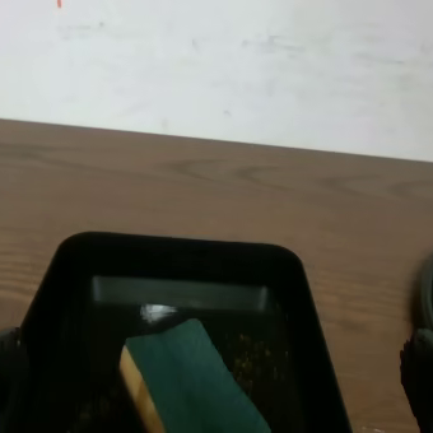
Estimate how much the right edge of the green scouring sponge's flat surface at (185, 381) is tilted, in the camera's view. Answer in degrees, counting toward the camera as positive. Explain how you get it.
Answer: Normal (right, down, forward): [0.07, -0.80, -0.60]
Result: -2
